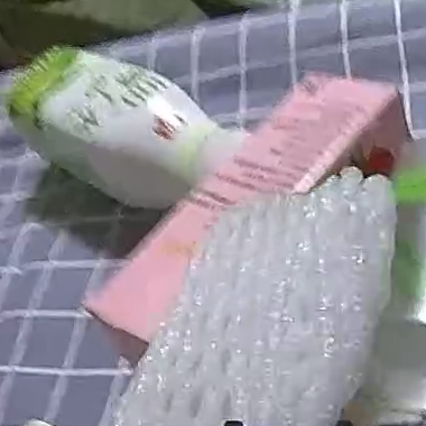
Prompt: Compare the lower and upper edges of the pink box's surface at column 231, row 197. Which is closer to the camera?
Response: lower

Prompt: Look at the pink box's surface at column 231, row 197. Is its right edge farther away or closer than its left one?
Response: closer

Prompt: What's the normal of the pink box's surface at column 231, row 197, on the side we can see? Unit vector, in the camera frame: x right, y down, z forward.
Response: (-0.39, -0.69, -0.61)

